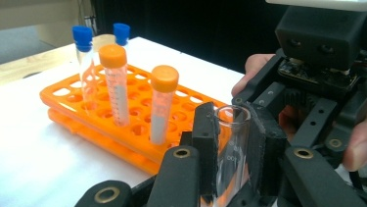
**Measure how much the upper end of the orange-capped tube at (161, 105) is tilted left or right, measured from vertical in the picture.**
right by 7 deg

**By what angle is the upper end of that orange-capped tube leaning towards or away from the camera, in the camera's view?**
towards the camera by 47 deg

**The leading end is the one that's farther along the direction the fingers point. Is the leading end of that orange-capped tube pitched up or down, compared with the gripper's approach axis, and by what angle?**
down by 60 deg

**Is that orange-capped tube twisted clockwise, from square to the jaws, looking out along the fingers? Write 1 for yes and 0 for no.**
1

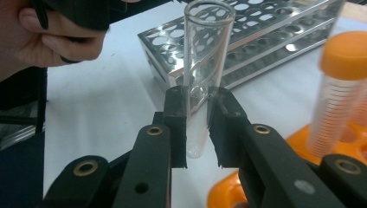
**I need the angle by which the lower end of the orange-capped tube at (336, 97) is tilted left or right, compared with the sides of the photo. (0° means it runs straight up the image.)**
left by 17 deg

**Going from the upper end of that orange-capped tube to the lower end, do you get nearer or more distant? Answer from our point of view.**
more distant

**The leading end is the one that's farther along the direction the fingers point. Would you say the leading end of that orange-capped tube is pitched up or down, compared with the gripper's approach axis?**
down

